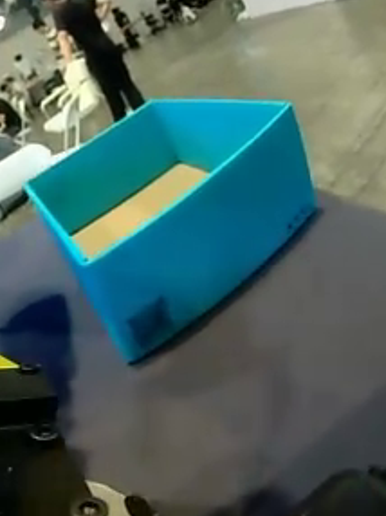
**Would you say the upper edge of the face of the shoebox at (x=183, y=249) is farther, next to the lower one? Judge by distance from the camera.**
No.

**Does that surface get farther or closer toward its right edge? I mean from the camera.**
Farther.

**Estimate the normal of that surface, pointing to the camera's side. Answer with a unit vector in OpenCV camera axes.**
(0.55, 0.38, -0.75)

